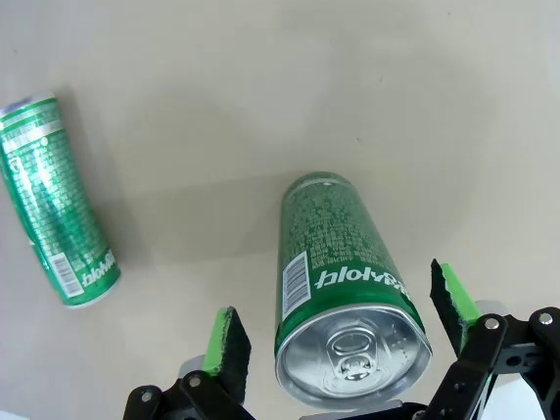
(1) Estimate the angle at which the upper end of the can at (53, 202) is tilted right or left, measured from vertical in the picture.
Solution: 18° left.
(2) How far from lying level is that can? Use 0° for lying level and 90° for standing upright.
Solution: 3°.
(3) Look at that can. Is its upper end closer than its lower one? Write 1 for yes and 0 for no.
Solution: 1
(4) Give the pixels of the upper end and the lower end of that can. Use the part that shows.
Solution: (26, 98) and (94, 301)
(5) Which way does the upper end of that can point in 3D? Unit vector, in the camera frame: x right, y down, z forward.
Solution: x=-0.19, y=-0.92, z=-0.35
